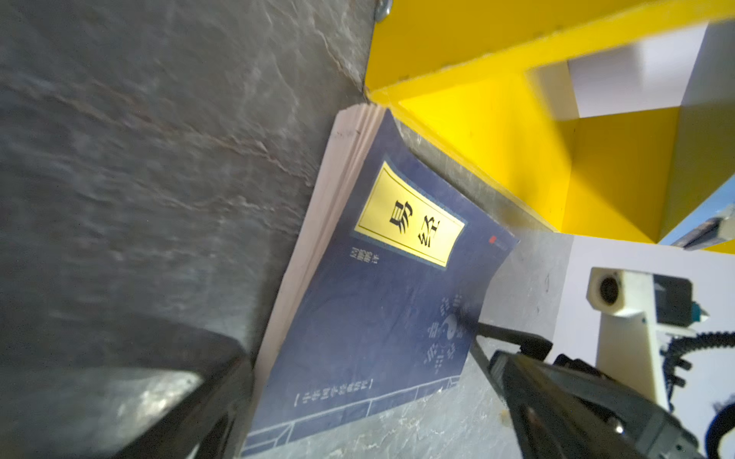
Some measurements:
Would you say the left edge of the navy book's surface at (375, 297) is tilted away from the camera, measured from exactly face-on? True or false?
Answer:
False
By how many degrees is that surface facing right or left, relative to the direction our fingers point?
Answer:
42 degrees right
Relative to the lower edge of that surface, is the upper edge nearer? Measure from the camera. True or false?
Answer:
True
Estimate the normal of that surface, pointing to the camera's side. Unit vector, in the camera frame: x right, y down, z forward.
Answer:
[0.66, 0.24, -0.71]
